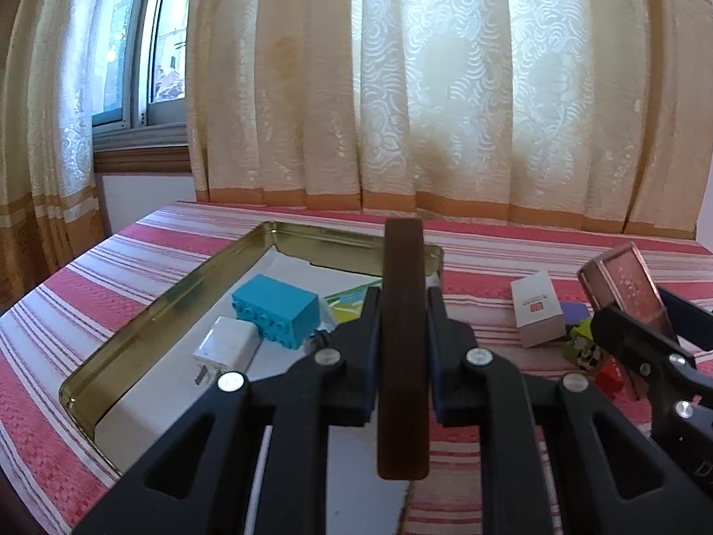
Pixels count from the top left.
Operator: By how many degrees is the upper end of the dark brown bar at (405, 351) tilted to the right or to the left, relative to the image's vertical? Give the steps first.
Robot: Ends: upper (406, 218); lower (403, 481)
Result: 1 degree right
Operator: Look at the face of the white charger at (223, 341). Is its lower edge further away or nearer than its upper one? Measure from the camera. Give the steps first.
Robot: Normal (right, down, forward): [0.02, -0.86, -0.50]
Result: nearer
